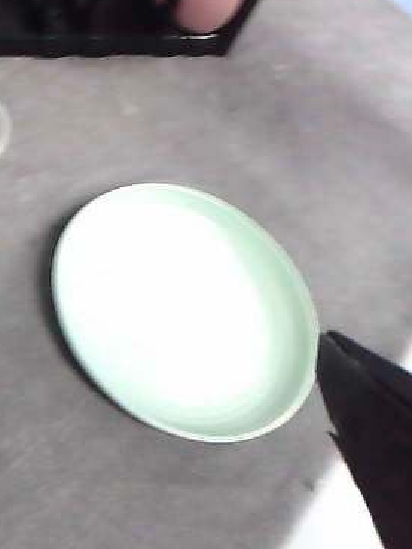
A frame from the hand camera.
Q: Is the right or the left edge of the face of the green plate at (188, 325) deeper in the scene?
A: right
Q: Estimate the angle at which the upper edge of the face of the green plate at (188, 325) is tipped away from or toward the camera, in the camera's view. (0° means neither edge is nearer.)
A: 28 degrees away
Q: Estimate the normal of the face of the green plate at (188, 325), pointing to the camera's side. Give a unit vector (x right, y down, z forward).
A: [0.41, -0.49, -0.77]
